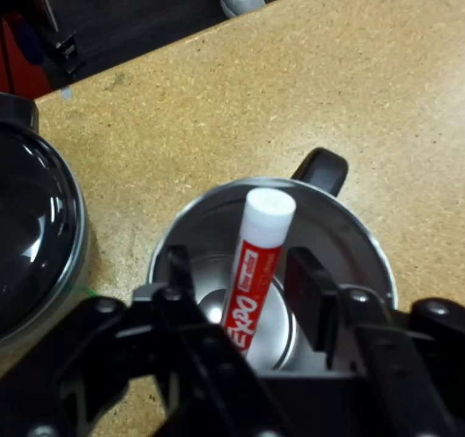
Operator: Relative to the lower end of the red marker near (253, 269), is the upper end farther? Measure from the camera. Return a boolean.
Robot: False
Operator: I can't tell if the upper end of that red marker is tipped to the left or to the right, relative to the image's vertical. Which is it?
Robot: Right.
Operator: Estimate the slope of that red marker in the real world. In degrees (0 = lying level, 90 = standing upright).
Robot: 53 deg.
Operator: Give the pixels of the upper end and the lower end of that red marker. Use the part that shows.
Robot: (274, 189) and (232, 351)
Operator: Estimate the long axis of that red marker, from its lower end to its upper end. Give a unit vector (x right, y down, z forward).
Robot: x=0.17, y=-0.83, z=-0.53
